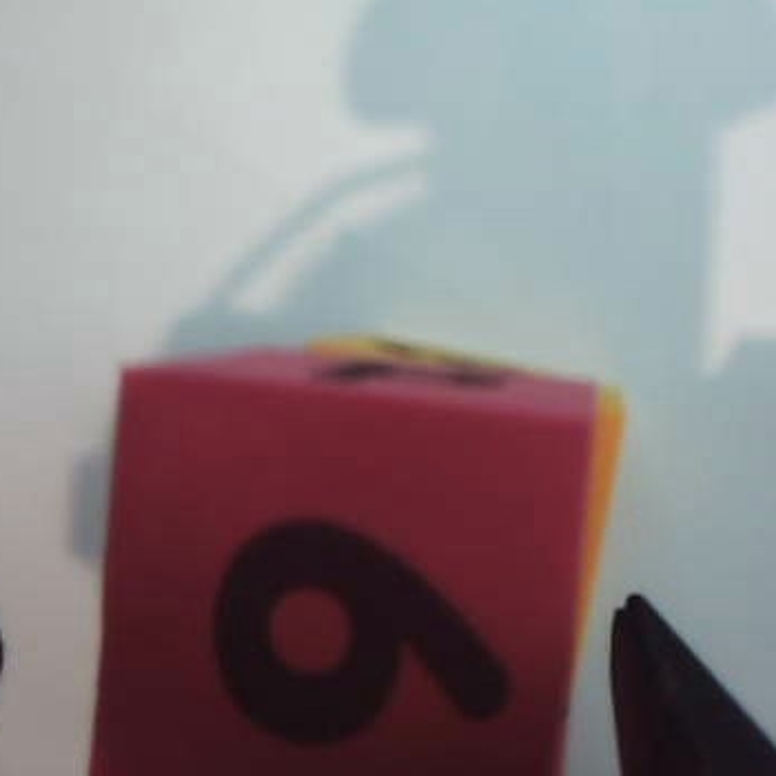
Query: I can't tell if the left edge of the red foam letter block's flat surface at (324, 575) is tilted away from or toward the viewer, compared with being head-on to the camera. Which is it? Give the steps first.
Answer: Normal (right, down, forward): x=-0.19, y=0.14, z=-0.97
Result: away
